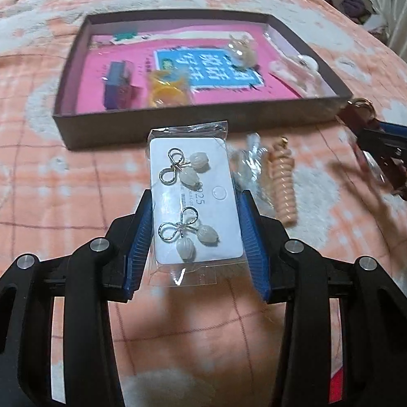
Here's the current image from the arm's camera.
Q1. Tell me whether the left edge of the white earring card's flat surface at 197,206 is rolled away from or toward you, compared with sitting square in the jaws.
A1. Toward.

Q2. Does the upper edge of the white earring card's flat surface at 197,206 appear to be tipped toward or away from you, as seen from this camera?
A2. Away.

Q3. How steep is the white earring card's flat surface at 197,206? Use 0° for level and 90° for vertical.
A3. 11°.

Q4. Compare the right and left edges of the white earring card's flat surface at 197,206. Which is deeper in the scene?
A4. Right.

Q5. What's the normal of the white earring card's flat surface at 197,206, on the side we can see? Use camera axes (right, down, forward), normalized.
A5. x=0.20, y=-0.28, z=-0.94

